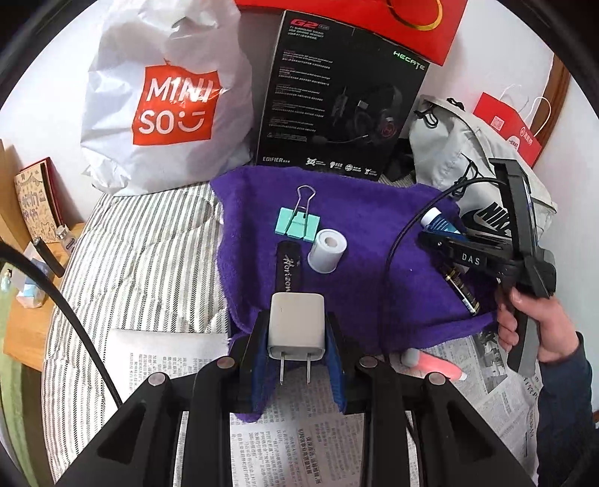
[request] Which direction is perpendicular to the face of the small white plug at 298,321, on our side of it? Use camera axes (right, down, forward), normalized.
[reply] x=0.04, y=-0.64, z=-0.76
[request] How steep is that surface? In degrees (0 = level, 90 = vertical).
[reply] 8 degrees
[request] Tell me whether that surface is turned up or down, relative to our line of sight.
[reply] up
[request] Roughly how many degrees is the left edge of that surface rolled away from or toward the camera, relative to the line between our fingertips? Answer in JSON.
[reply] {"direction": "toward", "degrees": 1}
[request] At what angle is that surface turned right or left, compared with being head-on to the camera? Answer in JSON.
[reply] {"direction": "right", "degrees": 2}
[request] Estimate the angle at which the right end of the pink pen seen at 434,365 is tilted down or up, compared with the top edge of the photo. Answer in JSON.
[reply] {"direction": "down", "degrees": 19}
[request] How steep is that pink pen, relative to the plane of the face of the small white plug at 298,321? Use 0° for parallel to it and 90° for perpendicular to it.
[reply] 10 degrees
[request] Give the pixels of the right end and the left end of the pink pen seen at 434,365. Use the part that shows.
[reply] 466,375 and 402,353
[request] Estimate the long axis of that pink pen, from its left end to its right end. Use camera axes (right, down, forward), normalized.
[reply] x=0.91, y=0.41, z=-0.08
